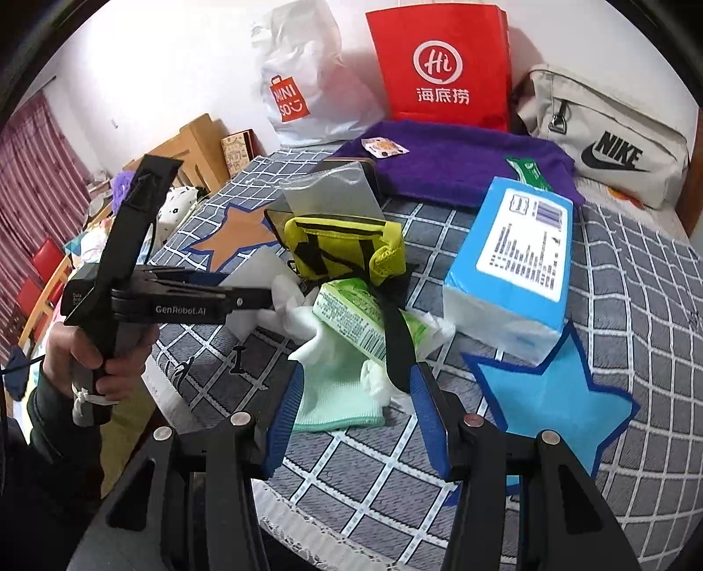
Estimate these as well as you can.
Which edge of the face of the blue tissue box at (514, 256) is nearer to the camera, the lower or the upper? Lower.
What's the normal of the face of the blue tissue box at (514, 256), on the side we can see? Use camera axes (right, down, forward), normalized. [-0.25, -0.59, -0.76]
